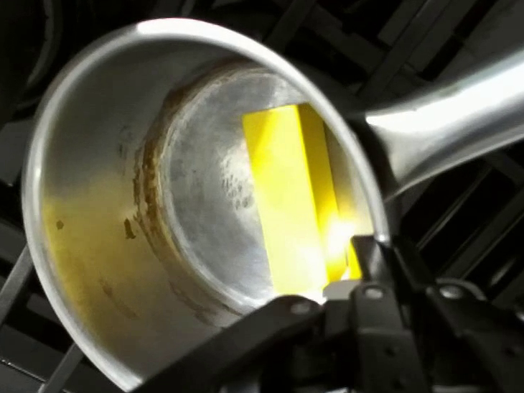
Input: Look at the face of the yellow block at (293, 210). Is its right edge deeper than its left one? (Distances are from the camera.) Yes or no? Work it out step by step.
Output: Normal (right, down, forward): [-0.47, 0.25, -0.84]
Result: no
